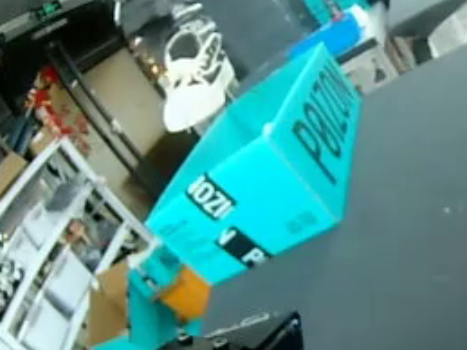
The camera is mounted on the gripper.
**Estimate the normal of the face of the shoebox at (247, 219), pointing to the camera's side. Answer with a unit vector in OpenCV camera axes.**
[-0.30, 0.56, -0.77]

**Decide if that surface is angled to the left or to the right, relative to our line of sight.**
Left.

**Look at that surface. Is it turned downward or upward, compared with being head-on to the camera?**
Down.

